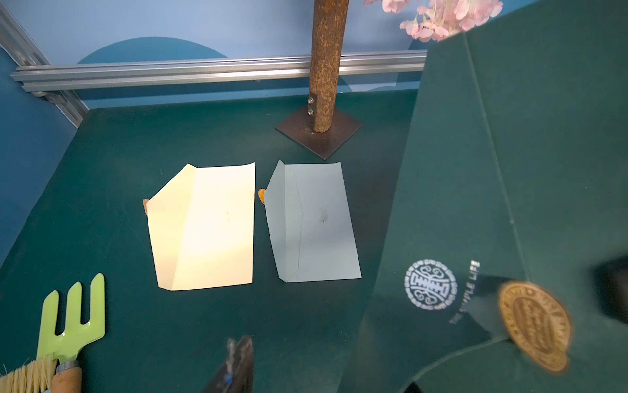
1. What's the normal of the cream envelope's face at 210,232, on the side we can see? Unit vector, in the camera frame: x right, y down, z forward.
(0.05, -0.58, -0.81)
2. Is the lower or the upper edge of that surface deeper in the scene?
upper
